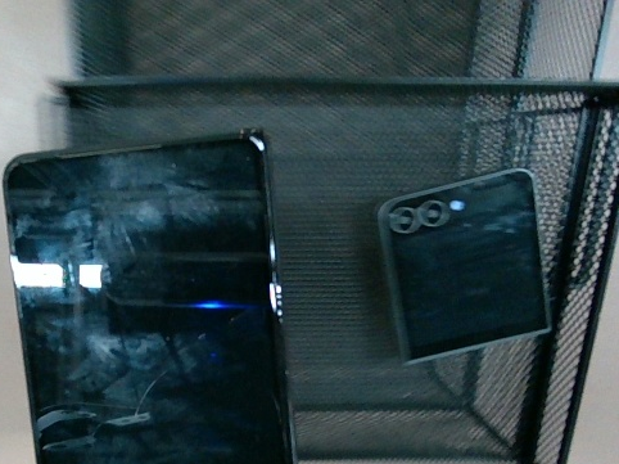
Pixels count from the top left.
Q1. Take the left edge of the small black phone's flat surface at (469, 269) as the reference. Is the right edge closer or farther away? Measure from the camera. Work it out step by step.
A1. Normal (right, down, forward): (0.15, 0.05, -0.99)
Result: Farther away

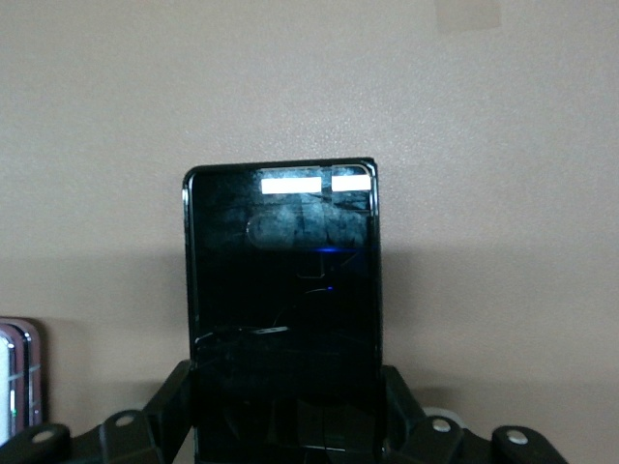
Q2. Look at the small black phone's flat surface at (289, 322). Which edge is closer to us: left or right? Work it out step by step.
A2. Normal (right, down, forward): (-0.10, 0.05, -0.99)
Result: The right edge

